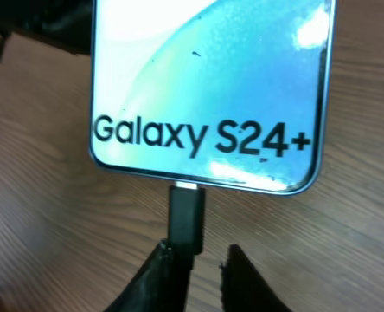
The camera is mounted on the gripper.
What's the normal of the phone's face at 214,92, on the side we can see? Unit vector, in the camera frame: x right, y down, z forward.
(-0.39, 0.06, -0.92)
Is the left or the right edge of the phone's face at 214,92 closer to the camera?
the right edge
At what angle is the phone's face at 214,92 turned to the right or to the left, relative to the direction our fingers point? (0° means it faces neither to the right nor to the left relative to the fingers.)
to the left by 21 deg
